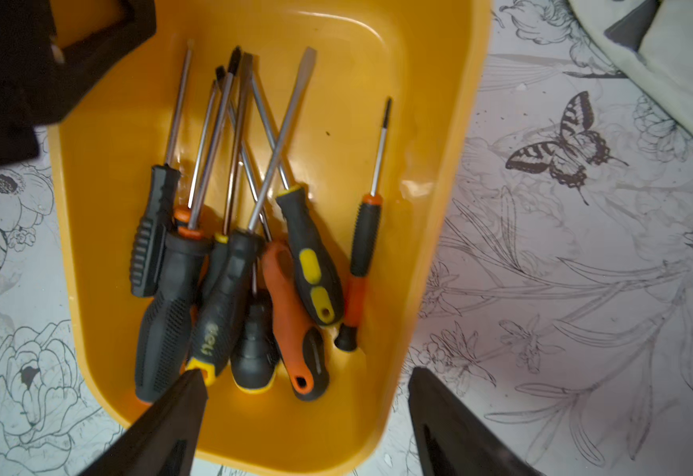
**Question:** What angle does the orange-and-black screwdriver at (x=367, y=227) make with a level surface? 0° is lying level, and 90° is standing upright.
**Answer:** 12 degrees

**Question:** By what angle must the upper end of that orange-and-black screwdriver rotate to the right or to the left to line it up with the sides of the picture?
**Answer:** turn it 10 degrees left

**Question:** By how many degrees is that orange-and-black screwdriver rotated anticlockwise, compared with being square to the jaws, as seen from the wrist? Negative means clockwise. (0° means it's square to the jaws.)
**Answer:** -10

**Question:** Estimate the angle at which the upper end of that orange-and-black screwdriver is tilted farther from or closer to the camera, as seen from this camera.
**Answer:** 2 degrees closer

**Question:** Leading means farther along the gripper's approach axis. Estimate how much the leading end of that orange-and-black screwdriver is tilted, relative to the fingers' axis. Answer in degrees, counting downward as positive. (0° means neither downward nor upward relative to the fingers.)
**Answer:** -68

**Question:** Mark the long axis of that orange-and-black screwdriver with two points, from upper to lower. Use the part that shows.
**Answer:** (x=390, y=97) and (x=345, y=350)

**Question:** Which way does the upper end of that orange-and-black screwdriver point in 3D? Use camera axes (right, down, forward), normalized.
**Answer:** [0.18, -0.98, -0.07]

